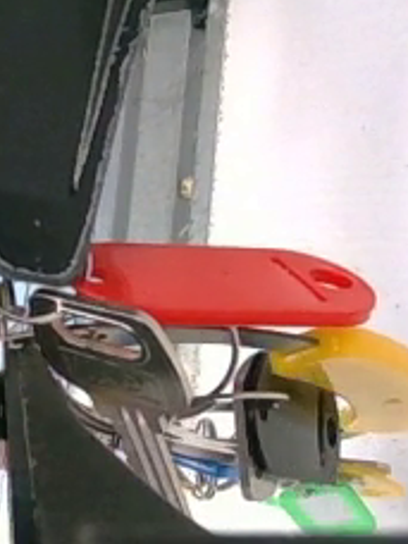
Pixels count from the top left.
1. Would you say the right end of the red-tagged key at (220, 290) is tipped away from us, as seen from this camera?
yep
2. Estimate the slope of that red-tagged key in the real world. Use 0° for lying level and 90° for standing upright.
51°
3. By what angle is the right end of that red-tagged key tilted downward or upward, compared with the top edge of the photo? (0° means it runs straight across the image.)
4° downward
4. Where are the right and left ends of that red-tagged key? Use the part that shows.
(373, 301) and (75, 279)
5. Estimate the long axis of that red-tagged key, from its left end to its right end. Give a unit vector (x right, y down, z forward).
[0.84, 0.07, 0.53]
